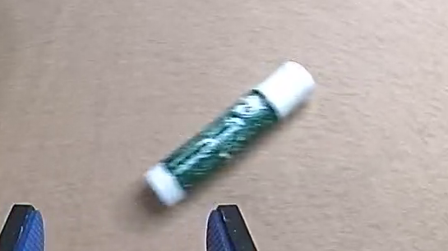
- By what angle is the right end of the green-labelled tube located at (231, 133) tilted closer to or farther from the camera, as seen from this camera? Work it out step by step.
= Ends: right (308, 71); left (153, 192)
Axis, left to right (right, down, forward): [0.78, -0.60, 0.20]
Result: 12° farther from the camera
